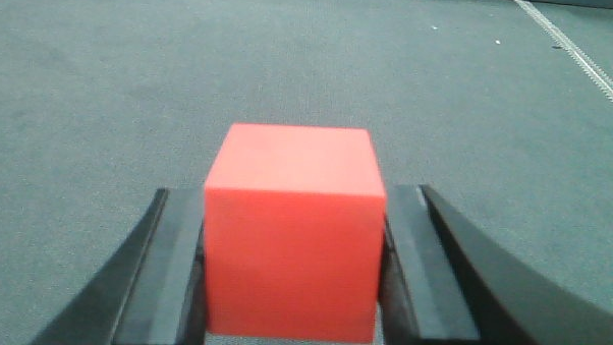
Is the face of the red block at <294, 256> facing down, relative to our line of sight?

Yep.

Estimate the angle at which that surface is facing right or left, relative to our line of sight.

1 degree right.

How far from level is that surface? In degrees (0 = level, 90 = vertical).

81 degrees.

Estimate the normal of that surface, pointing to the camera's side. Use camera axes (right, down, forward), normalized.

x=0.03, y=0.52, z=-0.85

